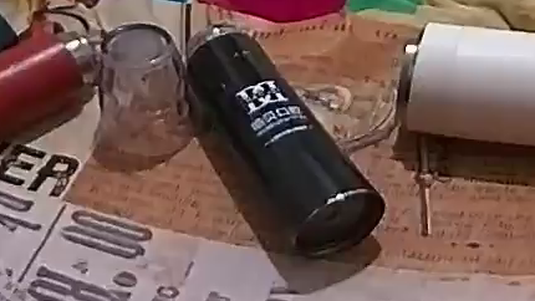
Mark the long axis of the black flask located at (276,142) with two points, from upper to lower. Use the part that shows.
(198,37) and (357,242)
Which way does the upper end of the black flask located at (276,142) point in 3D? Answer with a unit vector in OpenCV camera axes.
[-0.45, -0.64, 0.62]
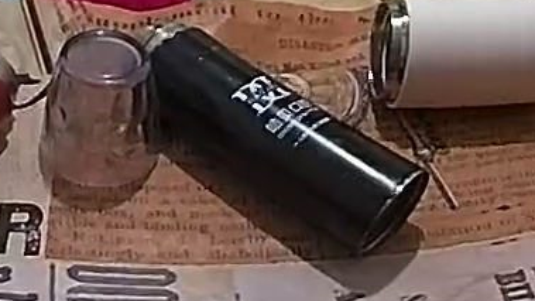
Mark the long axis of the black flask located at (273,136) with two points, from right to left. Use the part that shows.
(404,226) and (146,39)
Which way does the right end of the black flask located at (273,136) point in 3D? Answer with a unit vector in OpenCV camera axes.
[0.72, 0.58, -0.38]
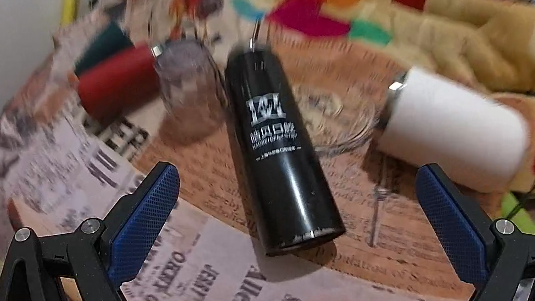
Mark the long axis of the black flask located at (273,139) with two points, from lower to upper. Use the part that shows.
(309,247) and (240,29)
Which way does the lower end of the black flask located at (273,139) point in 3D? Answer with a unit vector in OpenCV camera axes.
[0.25, 0.85, -0.47]
